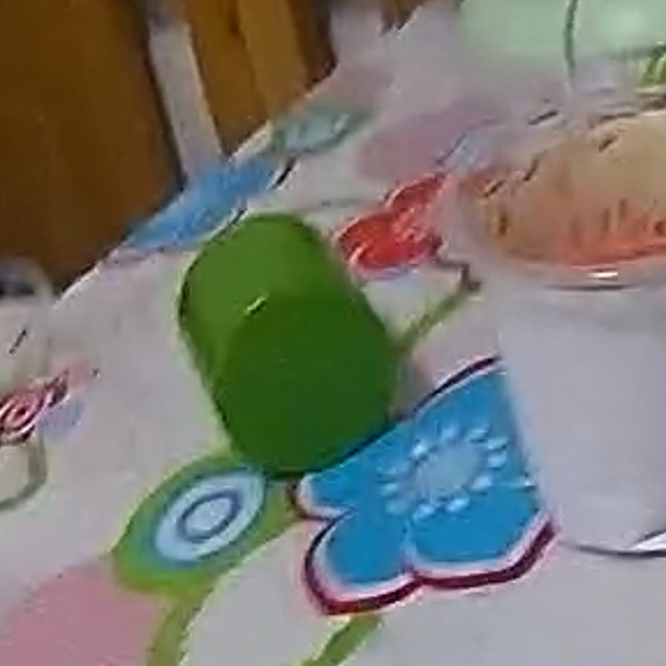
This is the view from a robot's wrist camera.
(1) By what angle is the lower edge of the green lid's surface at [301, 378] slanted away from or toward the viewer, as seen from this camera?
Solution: 24 degrees away
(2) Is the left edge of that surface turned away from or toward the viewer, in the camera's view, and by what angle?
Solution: 15 degrees toward
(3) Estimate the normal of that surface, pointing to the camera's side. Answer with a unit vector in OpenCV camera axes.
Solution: [0.25, 0.37, -0.89]
